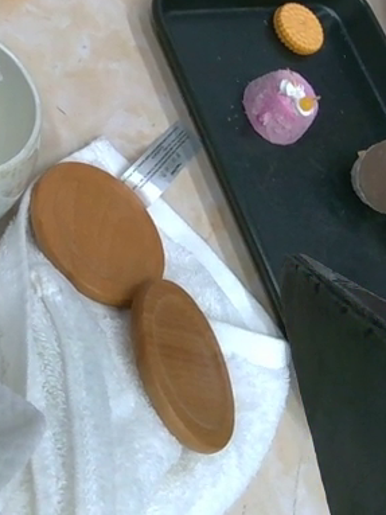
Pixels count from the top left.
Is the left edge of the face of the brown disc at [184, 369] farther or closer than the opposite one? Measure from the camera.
Closer.
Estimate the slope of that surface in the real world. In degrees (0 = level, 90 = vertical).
34°.
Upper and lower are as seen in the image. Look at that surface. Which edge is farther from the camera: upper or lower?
Upper.
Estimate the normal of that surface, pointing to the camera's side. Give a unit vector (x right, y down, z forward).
[0.85, -0.40, -0.34]
